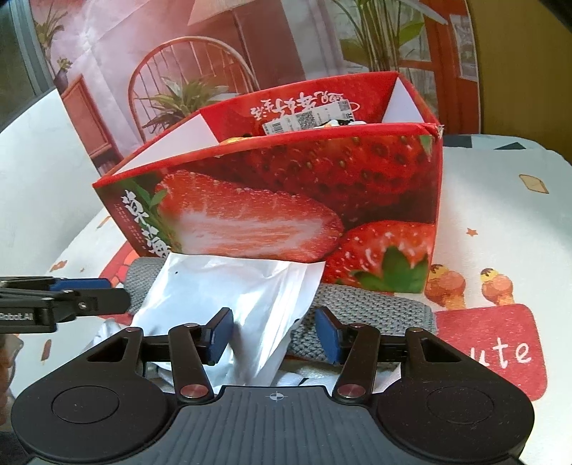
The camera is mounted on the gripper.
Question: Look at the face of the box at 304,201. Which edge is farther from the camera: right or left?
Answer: Left.

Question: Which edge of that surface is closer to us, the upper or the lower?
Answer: Upper.

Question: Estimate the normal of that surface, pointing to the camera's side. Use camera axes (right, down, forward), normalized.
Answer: (-0.31, 0.65, -0.69)

